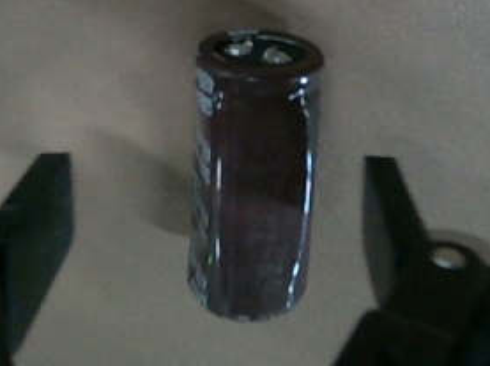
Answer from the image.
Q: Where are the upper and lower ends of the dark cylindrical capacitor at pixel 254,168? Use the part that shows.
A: 257,31 and 251,321
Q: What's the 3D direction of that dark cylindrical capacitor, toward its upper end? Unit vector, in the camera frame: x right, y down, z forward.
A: (0.02, -0.87, -0.49)
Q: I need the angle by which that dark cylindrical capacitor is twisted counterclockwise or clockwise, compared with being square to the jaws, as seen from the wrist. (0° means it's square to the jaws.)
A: 2 degrees CW.
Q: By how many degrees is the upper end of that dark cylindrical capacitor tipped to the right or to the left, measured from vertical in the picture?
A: 1 degree right.
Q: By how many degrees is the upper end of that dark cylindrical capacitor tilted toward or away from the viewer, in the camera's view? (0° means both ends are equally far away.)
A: 29 degrees toward.
